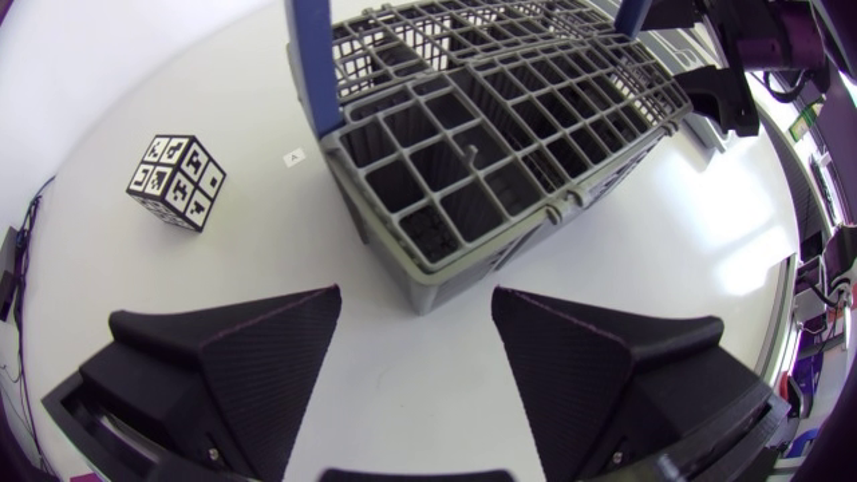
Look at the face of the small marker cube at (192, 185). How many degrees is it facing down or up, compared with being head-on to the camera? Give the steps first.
Normal (right, down, forward): (0.99, 0.16, -0.04)
Result: Down by 8 degrees.
